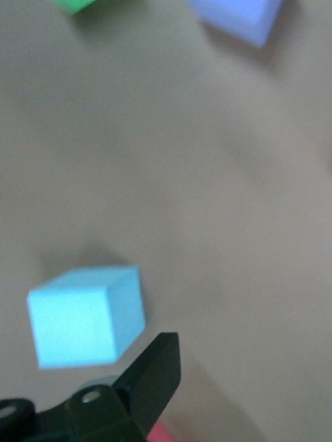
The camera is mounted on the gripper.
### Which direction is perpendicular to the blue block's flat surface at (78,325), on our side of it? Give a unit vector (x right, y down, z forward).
(-0.31, 0.18, -0.94)

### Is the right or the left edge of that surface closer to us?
the right edge

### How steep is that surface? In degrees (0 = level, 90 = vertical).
1°

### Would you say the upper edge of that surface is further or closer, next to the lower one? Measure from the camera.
closer

